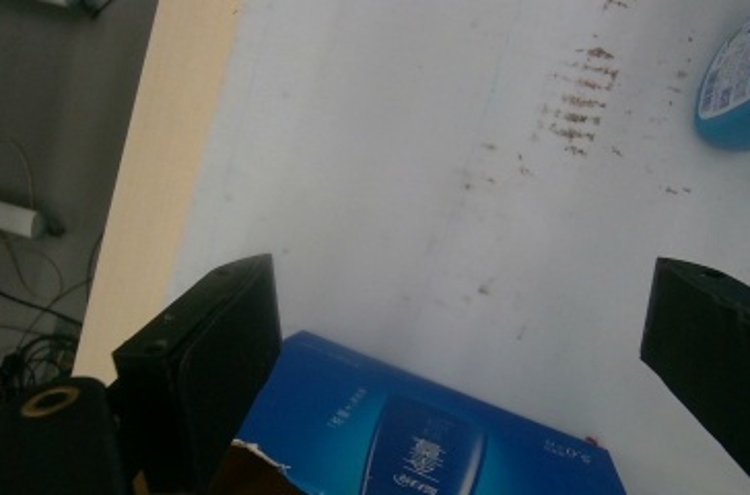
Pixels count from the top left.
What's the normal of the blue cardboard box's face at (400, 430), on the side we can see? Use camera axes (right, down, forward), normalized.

(0.29, -0.94, -0.16)

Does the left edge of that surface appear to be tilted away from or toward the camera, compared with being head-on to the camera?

Toward

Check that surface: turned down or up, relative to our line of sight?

Up

